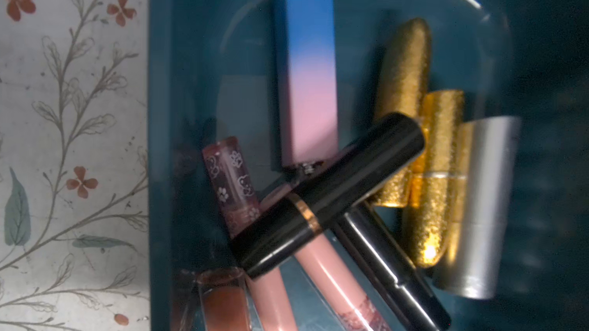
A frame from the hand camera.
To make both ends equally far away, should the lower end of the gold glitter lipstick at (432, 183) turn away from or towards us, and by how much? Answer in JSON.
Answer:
{"turn": "away", "degrees": 2}
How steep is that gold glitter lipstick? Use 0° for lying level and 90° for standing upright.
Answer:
1°.
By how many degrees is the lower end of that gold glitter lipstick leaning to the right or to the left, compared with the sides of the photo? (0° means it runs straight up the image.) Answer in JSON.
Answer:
{"direction": "left", "degrees": 9}
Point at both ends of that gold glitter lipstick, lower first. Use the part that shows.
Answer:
(419, 266) and (447, 89)
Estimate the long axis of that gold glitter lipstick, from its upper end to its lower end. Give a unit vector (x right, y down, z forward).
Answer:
(-0.05, 1.00, -0.07)
